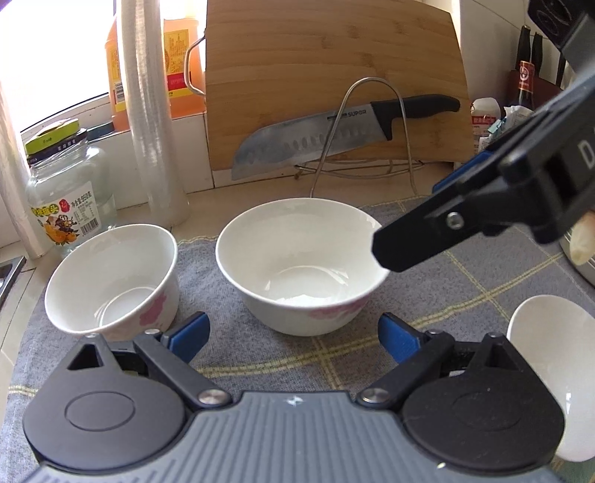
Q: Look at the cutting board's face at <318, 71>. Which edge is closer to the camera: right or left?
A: The left edge.
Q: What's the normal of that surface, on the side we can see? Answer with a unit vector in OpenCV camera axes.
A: x=0.18, y=0.22, z=-0.96
